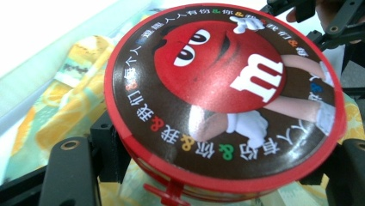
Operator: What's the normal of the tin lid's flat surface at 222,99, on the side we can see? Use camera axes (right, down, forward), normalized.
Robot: x=0.01, y=-0.50, z=-0.86
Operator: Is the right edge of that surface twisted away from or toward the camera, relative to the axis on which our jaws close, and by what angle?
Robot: 0°
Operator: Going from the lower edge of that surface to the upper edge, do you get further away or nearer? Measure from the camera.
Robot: Further away
